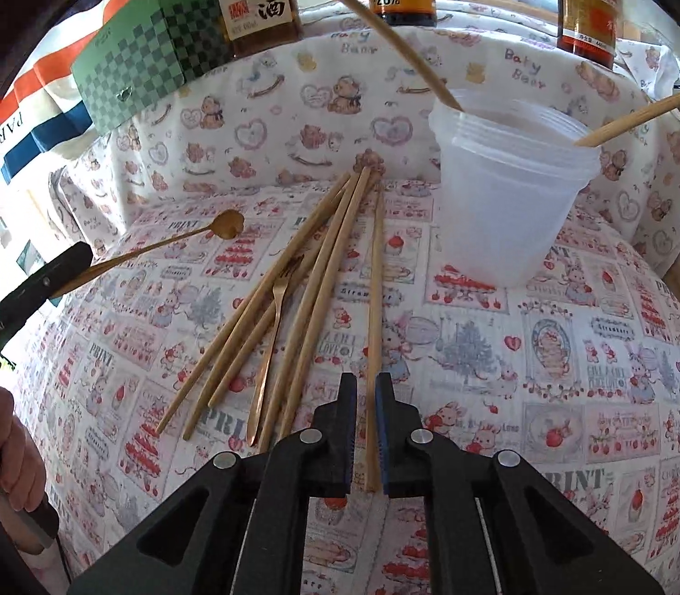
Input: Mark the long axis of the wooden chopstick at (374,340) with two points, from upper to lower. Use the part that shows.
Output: (379,187) and (368,491)
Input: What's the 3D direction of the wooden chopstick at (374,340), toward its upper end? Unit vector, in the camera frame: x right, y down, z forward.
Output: (0.10, -0.81, 0.58)
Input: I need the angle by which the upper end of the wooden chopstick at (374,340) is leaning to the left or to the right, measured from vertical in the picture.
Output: 2° right
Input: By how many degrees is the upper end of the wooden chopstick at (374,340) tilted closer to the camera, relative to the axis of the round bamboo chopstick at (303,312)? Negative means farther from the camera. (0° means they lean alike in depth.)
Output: -3
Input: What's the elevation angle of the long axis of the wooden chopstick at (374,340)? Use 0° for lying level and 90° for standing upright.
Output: 1°
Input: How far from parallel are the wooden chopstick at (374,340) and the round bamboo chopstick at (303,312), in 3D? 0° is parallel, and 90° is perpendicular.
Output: 9°
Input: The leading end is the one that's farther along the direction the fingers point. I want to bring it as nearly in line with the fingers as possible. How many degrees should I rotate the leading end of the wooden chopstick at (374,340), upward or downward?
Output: Turn it 41° down
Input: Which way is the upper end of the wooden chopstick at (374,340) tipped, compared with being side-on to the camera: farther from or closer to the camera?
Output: Farther
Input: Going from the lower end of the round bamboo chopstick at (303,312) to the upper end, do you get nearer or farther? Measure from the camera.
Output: Farther
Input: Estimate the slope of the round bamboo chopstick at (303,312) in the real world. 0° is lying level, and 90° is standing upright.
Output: 3°
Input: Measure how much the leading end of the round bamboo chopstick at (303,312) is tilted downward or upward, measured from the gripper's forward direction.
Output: 44° up
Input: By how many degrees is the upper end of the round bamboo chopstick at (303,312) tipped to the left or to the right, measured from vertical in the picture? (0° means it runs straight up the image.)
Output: 19° right
